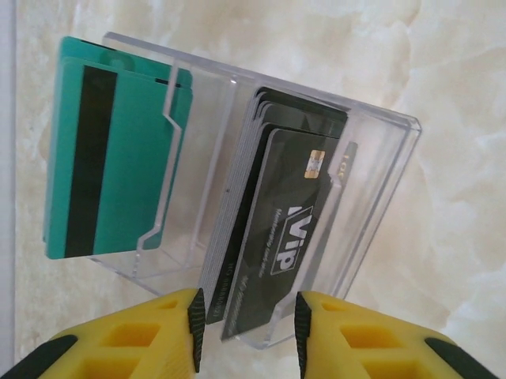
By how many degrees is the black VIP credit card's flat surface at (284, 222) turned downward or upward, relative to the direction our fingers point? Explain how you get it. Normal (right, down, forward): [0.51, 0.38, -0.77]
Fingers: [-0.01, -0.43, 0.90]
Result: 0°
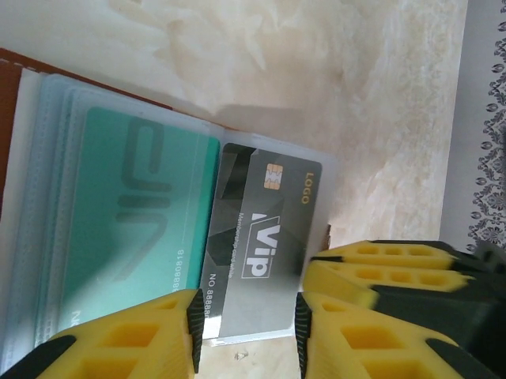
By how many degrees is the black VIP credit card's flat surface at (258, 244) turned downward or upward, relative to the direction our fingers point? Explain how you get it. Normal (right, down, forward): [0.49, 0.15, -0.86]
Fingers: [-0.01, -0.43, 0.90]
Result: Upward by 16°
